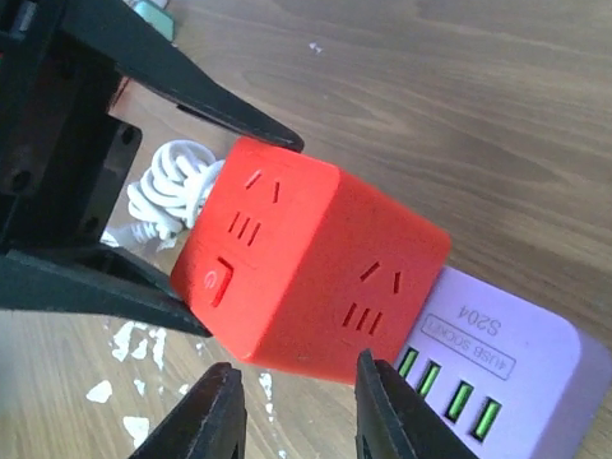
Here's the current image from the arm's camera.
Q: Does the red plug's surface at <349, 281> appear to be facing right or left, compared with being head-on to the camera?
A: right
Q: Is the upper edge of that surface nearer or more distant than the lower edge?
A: nearer
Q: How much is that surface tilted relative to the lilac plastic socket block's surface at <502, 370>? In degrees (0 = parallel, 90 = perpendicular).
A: 87 degrees
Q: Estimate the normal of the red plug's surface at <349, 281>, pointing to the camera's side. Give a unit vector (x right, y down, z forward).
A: [0.56, 0.29, -0.78]
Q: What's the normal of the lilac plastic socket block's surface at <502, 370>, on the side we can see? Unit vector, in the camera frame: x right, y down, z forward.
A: [-0.66, -0.33, -0.67]
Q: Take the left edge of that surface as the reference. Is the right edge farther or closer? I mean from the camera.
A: closer
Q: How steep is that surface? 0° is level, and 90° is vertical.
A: 1 degree
